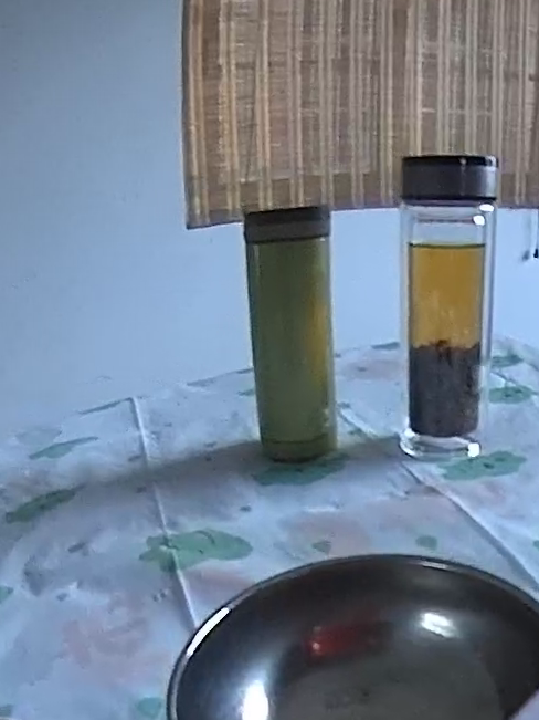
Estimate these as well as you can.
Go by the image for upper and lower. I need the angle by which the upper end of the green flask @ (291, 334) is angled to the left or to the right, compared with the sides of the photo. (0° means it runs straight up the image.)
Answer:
to the left by 4°
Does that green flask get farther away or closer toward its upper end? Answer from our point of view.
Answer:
closer
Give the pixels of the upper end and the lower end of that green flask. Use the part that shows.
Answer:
(285, 208) and (301, 462)
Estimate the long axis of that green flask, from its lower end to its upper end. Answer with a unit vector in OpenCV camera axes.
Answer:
[-0.11, -0.97, -0.22]
